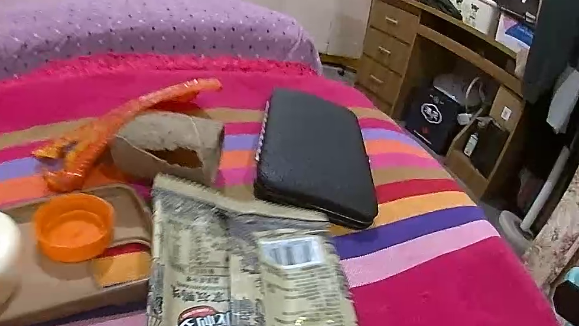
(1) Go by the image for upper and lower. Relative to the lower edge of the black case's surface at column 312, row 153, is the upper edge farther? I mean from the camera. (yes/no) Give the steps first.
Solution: Normal (right, down, forward): (0.30, -0.79, -0.54)
Result: Yes
